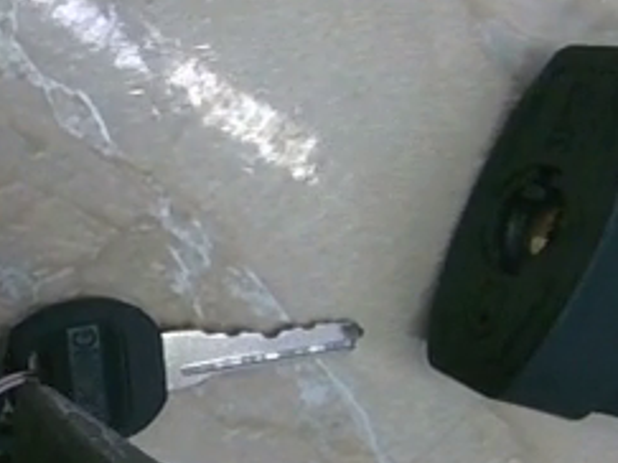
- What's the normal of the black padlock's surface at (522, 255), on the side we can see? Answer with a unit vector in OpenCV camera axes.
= x=-0.83, y=-0.25, z=-0.51
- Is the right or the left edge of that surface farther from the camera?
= left
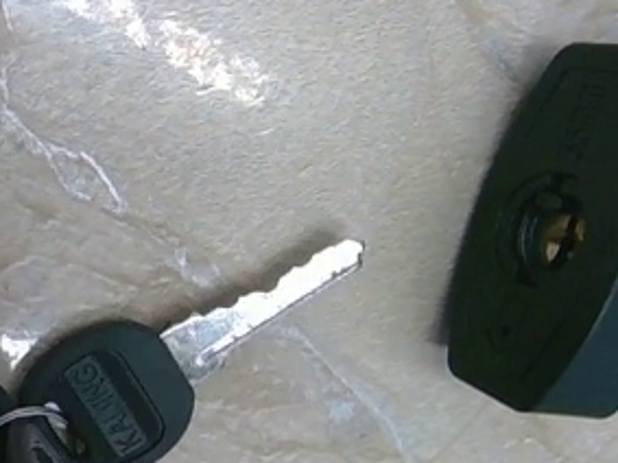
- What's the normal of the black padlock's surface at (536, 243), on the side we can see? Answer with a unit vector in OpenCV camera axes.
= x=-0.82, y=-0.12, z=-0.56
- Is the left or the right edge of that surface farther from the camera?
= left
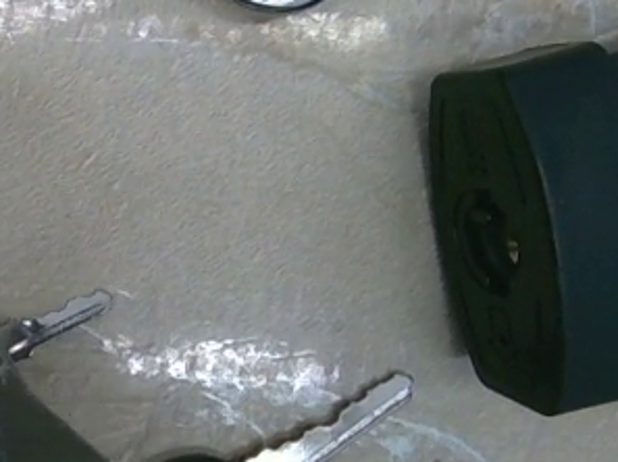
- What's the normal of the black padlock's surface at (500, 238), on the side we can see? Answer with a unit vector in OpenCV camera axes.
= x=-0.89, y=0.24, z=-0.39
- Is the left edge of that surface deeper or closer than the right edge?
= deeper
